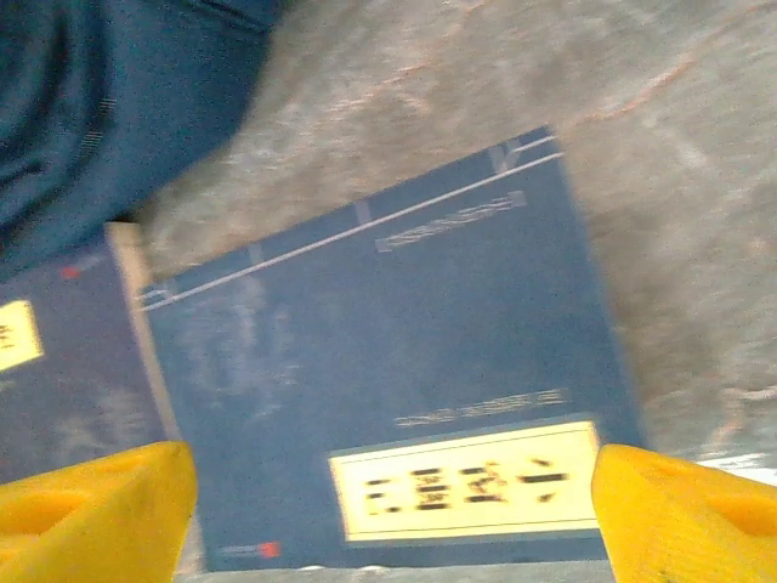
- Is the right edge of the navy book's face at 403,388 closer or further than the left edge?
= Closer.
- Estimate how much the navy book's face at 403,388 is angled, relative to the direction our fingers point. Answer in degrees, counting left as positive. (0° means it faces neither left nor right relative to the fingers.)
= 26
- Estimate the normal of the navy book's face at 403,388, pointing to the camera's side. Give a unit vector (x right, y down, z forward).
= [-0.41, 0.05, -0.91]
